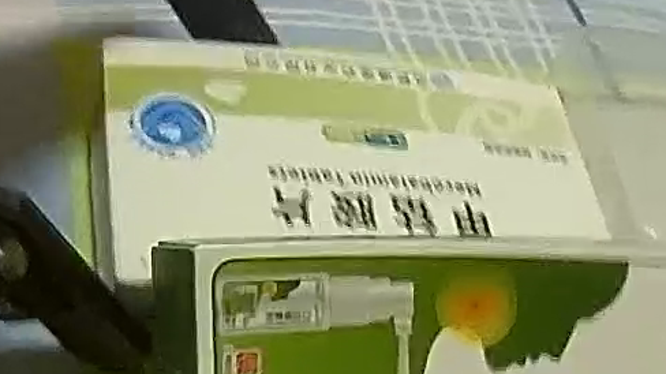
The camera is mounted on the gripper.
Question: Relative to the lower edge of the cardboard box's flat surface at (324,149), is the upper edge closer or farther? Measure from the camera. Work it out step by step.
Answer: Normal (right, down, forward): x=0.28, y=-0.65, z=-0.71
Result: Farther.

